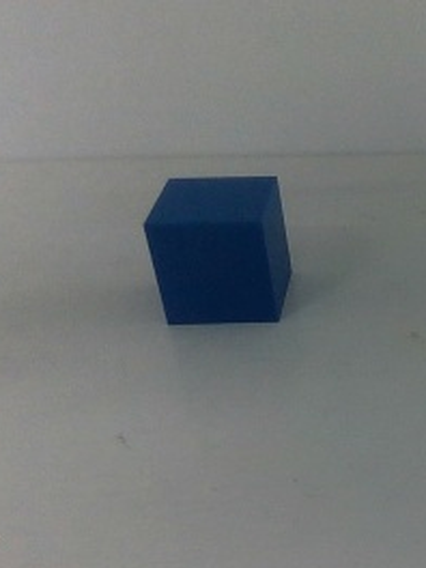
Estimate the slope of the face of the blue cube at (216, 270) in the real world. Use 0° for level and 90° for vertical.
86°

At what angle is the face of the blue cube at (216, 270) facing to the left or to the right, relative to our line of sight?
to the left by 10°

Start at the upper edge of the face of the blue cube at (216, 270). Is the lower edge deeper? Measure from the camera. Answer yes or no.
yes

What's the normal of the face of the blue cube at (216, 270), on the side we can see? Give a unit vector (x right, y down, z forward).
x=-0.15, y=0.56, z=-0.82

